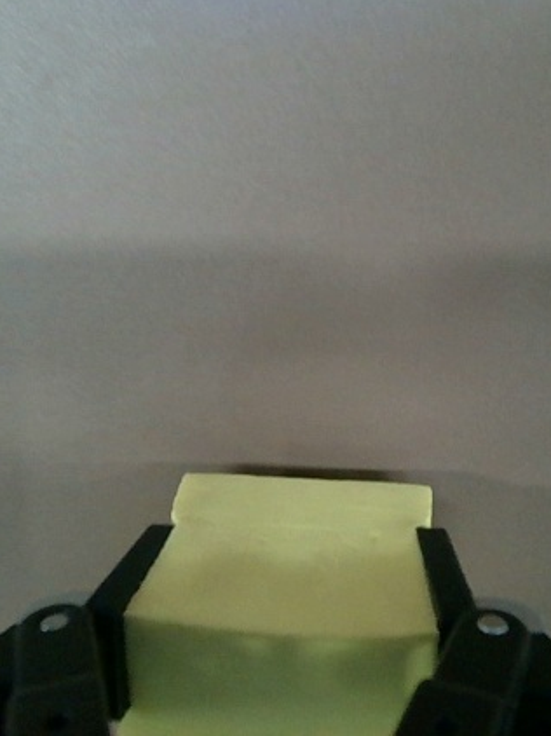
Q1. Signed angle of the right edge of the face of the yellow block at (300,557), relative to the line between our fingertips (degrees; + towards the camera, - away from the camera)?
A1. -4

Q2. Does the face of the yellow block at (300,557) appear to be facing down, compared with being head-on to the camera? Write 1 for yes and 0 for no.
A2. 0

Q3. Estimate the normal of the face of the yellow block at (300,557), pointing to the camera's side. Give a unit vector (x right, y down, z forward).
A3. (0.02, -0.94, -0.35)

